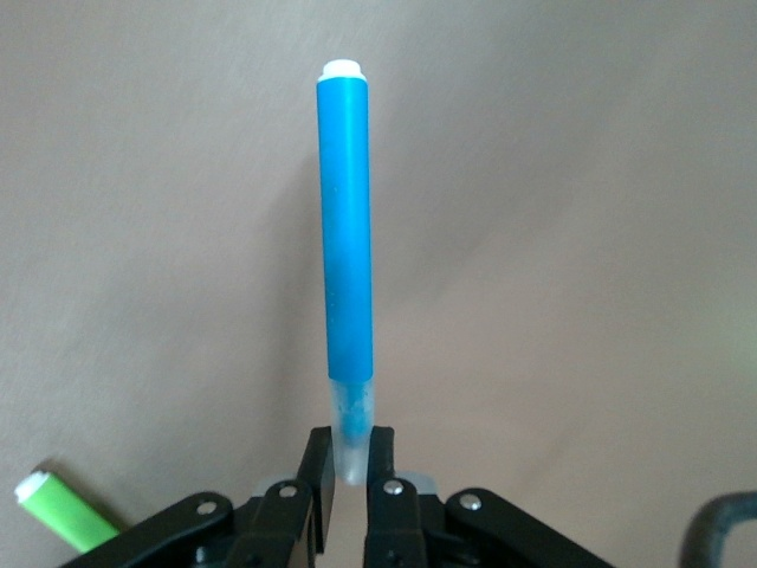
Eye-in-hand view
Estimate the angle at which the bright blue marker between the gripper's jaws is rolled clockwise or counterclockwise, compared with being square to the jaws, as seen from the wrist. 0°
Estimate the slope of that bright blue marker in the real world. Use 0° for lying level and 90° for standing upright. 3°
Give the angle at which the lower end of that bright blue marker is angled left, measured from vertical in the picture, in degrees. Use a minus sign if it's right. -1
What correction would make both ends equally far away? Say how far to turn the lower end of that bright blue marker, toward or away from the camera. turn it 15° toward the camera
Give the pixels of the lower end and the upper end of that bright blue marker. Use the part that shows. column 353, row 484 and column 343, row 59
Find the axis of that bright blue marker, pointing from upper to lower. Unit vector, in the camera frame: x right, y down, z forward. [0.01, 0.97, 0.24]
